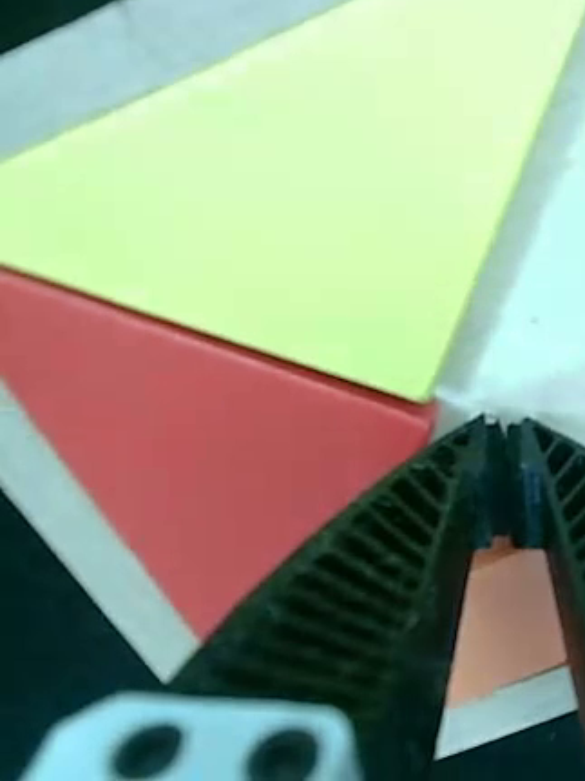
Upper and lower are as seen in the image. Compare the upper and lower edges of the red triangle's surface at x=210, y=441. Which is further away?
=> lower
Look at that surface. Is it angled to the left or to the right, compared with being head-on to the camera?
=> left
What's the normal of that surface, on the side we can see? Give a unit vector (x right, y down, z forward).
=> [-0.24, 0.44, -0.87]
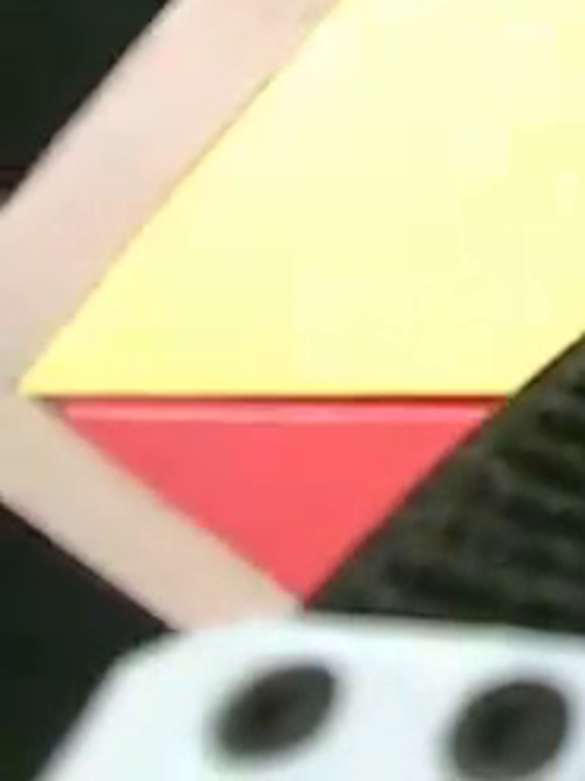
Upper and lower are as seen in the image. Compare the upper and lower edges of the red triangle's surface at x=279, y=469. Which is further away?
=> lower
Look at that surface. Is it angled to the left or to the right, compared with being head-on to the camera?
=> left
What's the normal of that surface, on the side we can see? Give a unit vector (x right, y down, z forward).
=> [-0.45, 0.47, -0.76]
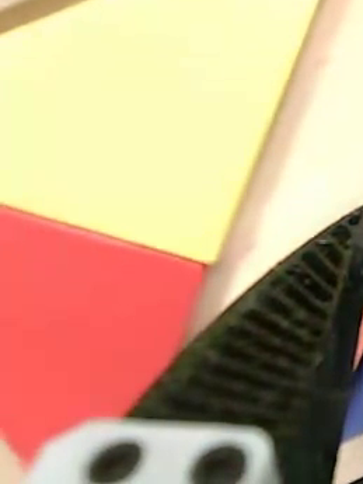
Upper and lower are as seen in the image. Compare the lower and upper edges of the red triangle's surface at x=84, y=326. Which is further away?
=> lower
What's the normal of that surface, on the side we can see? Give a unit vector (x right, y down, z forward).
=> [-0.19, 0.40, -0.90]
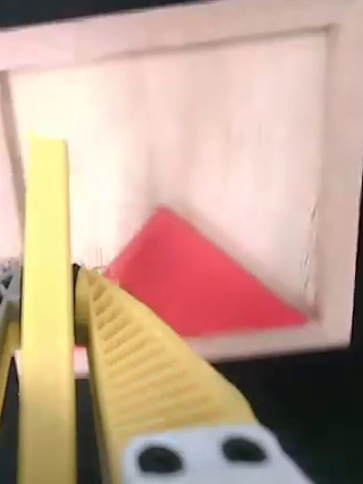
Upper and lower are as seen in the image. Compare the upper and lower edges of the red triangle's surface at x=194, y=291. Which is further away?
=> lower
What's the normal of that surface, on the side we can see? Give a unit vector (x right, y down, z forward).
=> [0.13, 0.46, -0.88]
